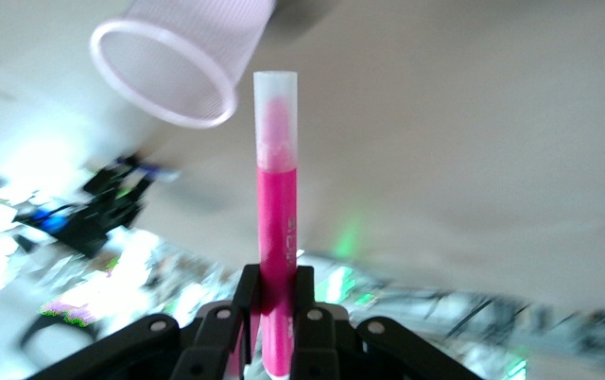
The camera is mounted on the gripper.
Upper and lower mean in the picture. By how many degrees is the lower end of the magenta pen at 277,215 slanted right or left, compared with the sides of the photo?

1 degree right

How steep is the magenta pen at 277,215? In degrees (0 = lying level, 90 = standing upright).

47 degrees

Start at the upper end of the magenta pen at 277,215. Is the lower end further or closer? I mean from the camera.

Further

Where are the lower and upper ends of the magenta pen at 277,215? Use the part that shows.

279,378 and 275,71

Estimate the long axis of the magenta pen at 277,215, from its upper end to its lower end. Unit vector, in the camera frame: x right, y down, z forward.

[0.00, 0.96, 0.28]

